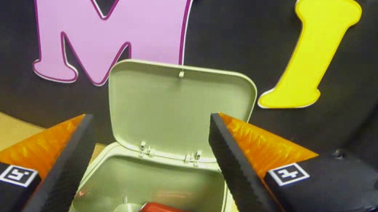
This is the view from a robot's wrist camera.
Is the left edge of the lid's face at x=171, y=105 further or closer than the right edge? Further
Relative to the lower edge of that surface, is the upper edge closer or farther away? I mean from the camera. Closer
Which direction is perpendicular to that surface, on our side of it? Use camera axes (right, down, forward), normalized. x=-0.11, y=0.60, z=-0.80
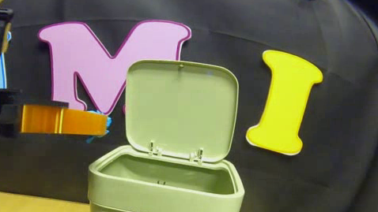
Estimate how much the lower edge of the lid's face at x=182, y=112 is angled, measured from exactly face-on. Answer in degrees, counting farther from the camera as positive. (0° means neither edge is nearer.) 4
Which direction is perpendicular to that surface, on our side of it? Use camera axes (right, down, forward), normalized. x=-0.05, y=0.04, z=-1.00
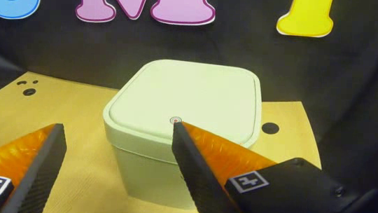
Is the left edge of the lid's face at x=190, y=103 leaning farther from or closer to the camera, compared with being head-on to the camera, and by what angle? Closer to the camera by 5 degrees
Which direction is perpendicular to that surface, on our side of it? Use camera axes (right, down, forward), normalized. x=0.05, y=-0.74, z=-0.67
